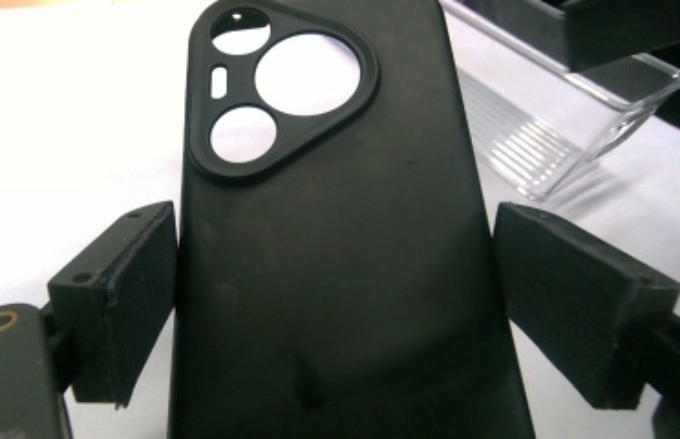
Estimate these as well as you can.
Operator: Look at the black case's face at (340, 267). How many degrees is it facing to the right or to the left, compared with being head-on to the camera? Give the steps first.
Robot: Normal (right, down, forward): [0.02, -0.29, -0.96]
Result: 2 deg to the right.
